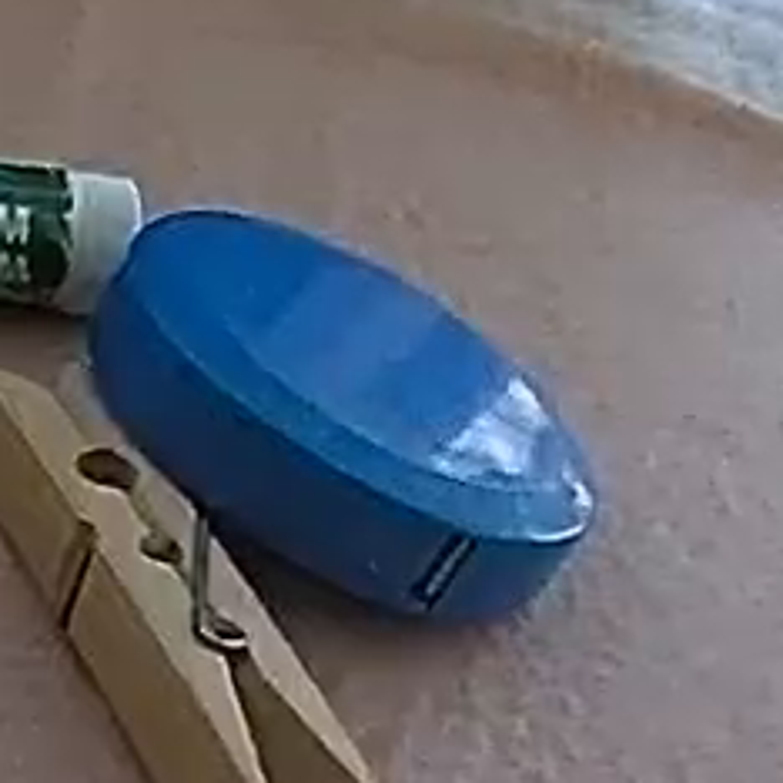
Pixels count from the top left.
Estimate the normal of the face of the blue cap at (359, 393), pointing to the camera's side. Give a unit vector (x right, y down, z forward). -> x=0.44, y=-0.75, z=-0.49
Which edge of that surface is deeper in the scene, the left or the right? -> Right
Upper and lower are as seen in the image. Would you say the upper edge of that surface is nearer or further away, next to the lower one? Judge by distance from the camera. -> Further away
